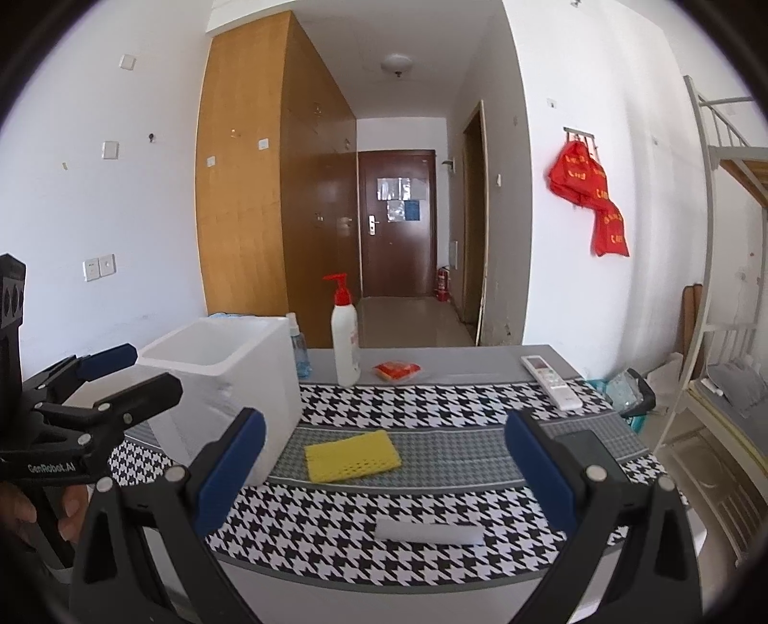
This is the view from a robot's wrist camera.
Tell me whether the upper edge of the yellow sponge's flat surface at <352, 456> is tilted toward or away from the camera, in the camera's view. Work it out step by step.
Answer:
Normal (right, down, forward): [-0.04, -0.96, -0.28]
Result: away from the camera
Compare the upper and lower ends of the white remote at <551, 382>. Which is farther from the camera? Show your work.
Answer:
Ends: upper <525, 353>; lower <576, 411>
Axis, lower to upper (right, down, forward): [0.01, -0.29, 0.96]
Result: the upper end
